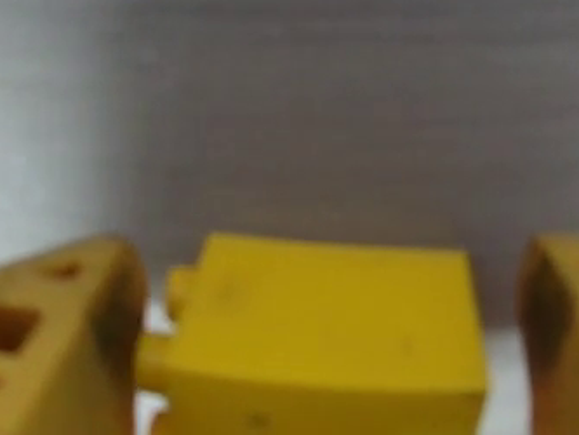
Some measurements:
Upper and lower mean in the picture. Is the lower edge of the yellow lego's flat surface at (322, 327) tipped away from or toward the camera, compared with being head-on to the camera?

toward the camera

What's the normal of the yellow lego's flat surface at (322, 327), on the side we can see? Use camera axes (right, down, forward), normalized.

x=0.03, y=-0.84, z=-0.54

